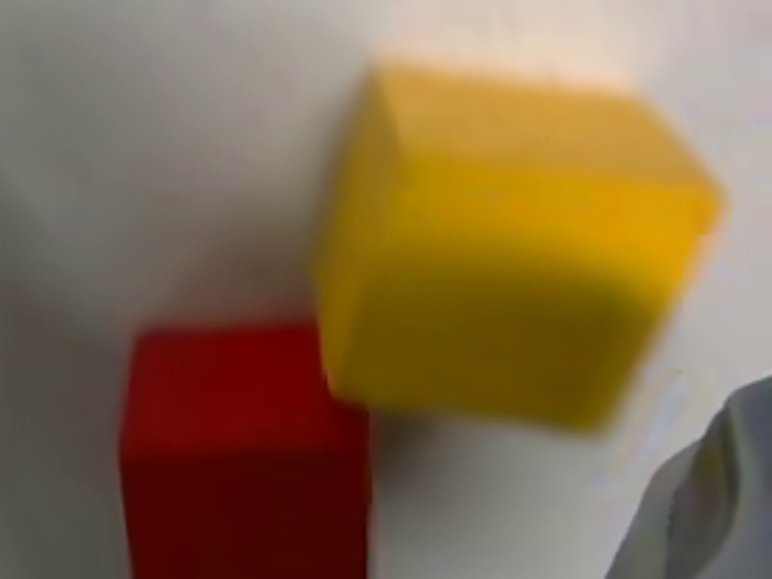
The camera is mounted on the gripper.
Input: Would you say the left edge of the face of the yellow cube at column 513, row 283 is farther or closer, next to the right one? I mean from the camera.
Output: Closer
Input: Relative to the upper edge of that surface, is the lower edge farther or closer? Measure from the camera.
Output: Farther
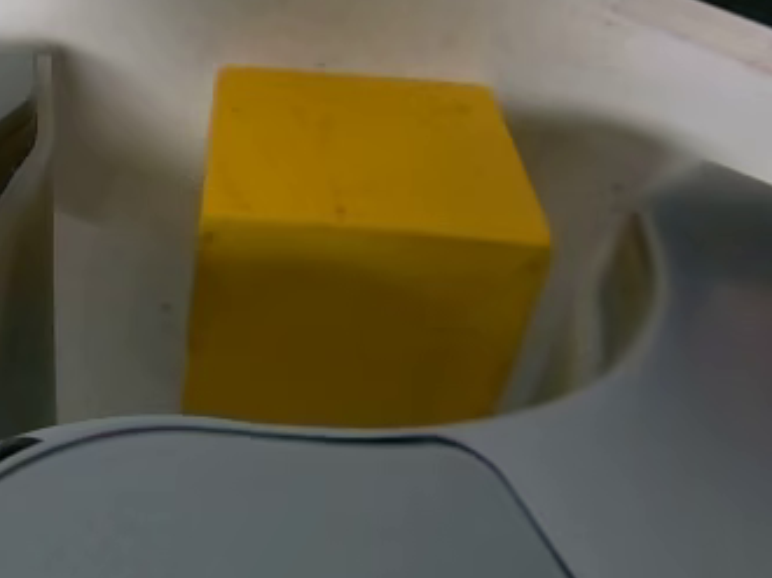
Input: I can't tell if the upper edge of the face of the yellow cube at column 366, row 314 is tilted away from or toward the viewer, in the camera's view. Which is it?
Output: Toward
